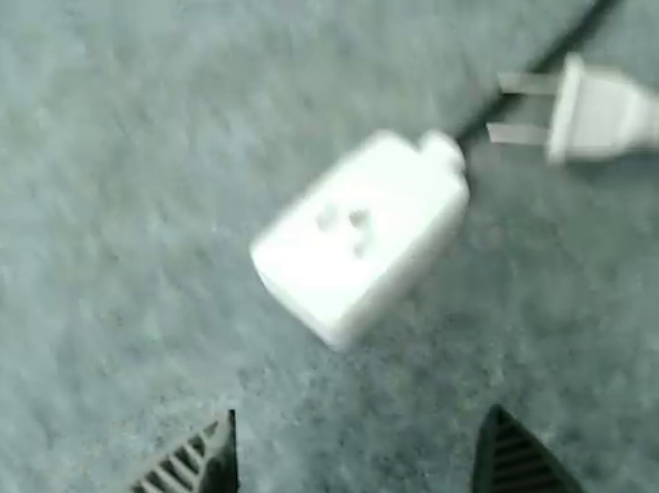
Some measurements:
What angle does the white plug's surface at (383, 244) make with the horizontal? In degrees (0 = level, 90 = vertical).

8 degrees

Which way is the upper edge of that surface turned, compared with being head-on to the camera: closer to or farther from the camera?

farther

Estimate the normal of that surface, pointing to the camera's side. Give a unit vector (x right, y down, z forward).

(-0.12, -0.46, -0.88)

